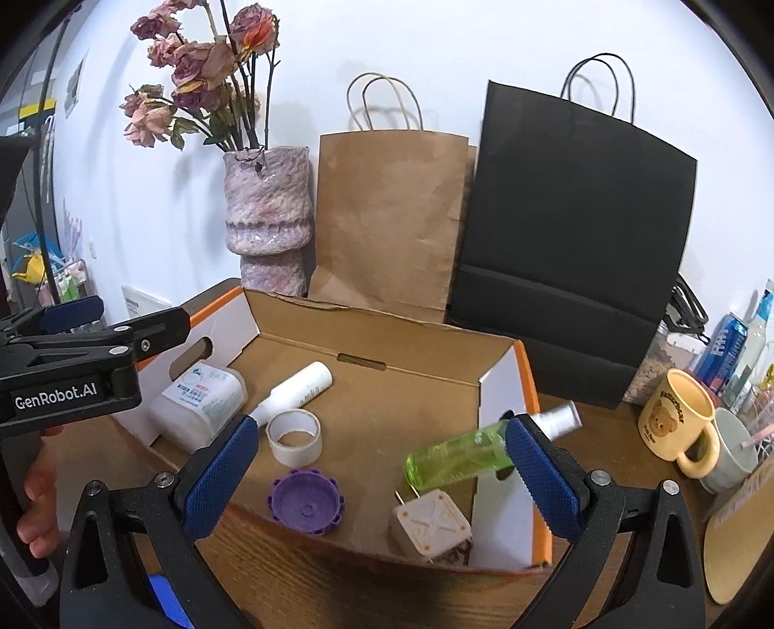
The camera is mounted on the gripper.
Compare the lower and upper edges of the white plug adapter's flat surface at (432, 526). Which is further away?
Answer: Upper
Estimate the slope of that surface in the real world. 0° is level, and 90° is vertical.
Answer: 0°
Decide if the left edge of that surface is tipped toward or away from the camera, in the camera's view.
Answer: Toward
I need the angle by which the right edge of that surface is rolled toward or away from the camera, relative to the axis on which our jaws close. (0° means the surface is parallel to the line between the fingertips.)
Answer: 4° away
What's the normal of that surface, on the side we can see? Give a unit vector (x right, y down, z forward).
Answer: [0.09, -0.87, -0.49]
